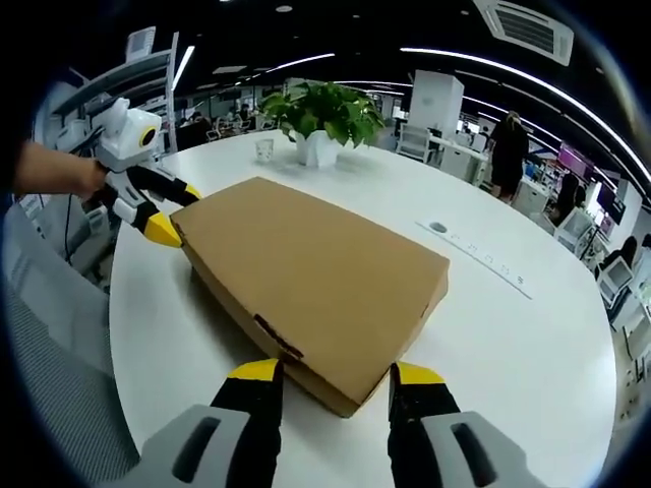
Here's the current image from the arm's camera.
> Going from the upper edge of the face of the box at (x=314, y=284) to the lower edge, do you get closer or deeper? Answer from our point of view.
Closer.
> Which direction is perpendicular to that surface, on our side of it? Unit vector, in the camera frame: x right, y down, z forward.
x=0.03, y=-0.80, z=-0.60
